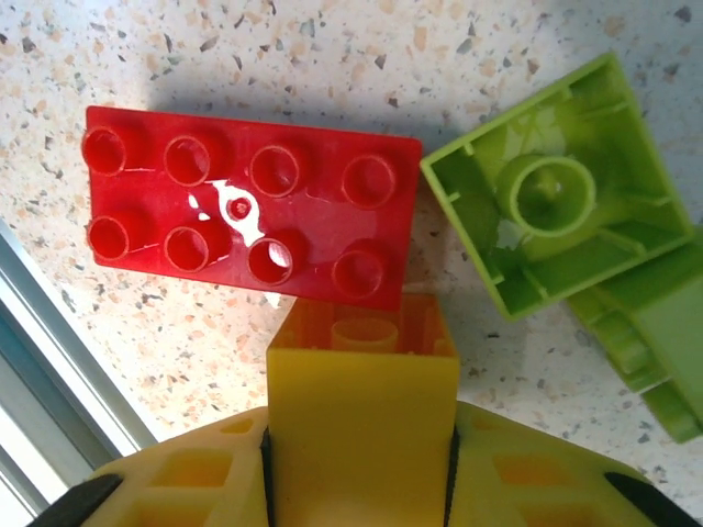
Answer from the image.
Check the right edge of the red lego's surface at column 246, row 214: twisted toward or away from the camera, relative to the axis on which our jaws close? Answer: Toward.
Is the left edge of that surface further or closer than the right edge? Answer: Further.
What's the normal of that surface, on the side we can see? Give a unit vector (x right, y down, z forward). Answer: x=-0.15, y=0.20, z=-0.97
